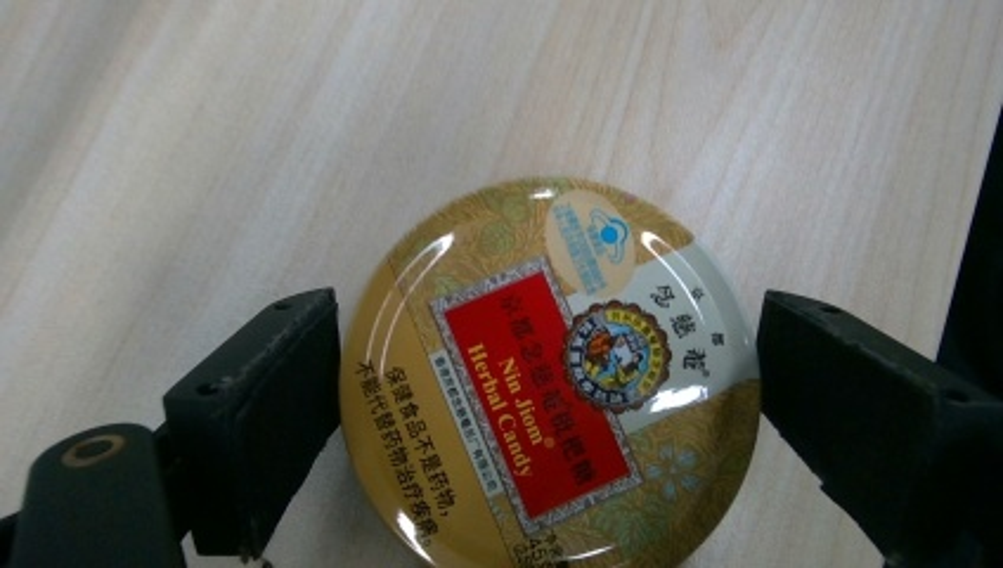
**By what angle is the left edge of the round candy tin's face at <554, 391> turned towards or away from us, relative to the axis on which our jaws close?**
3 degrees towards us

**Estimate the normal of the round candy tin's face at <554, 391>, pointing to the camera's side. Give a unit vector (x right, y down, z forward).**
[0.05, -0.12, -0.99]

